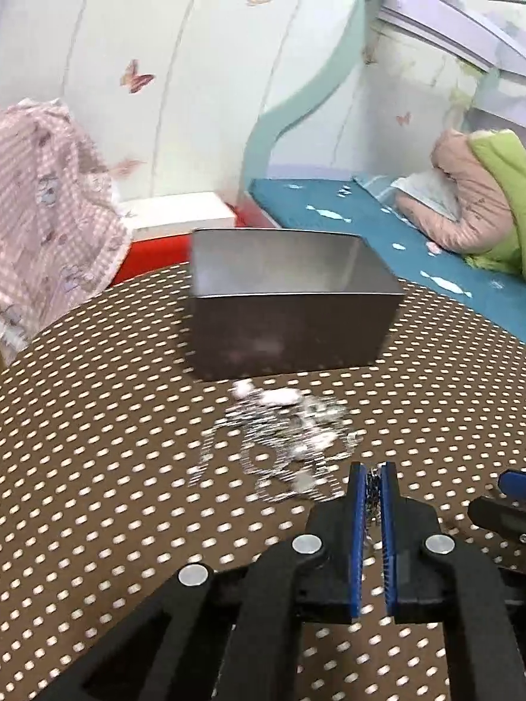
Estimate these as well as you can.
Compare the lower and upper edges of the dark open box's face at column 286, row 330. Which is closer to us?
the upper edge
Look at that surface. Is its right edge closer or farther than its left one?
farther
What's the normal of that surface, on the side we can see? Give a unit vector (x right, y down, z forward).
[0.20, 0.68, -0.71]
